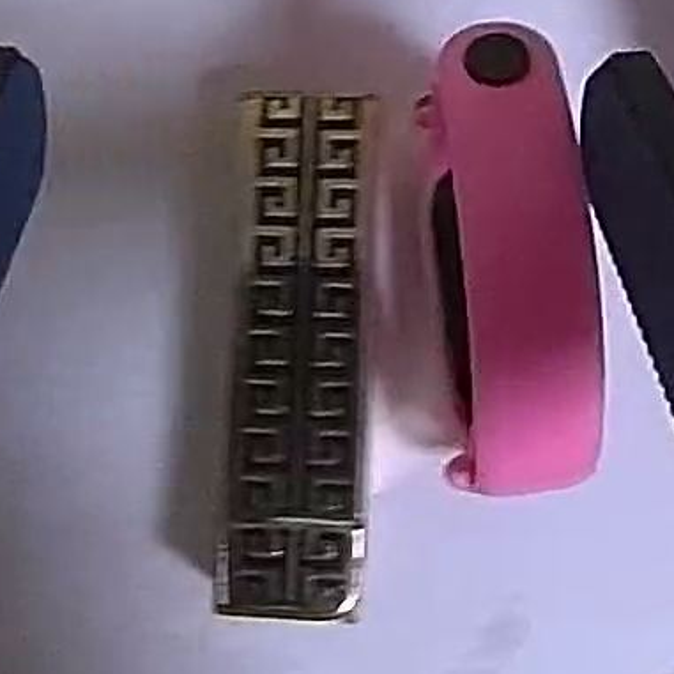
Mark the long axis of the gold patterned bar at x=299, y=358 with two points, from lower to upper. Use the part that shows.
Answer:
x=278, y=621 and x=320, y=91
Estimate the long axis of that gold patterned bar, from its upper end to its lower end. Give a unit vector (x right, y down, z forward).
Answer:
x=-0.07, y=1.00, z=0.00
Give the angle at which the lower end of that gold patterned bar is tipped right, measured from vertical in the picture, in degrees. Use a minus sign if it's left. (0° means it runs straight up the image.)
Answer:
-5
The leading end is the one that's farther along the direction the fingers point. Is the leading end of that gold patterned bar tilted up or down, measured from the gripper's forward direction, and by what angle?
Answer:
up by 46°
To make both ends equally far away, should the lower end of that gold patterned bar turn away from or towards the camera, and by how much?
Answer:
turn it towards the camera by 1°
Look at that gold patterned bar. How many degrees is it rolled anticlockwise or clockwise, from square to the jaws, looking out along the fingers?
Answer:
clockwise by 6°
